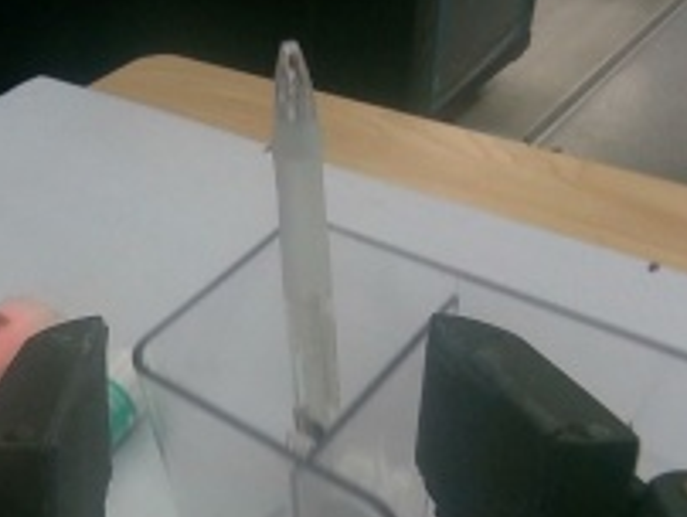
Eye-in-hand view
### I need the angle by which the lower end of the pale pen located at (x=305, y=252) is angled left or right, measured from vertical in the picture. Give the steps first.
Ends: lower (x=319, y=446); upper (x=289, y=41)
Result: right by 4 deg

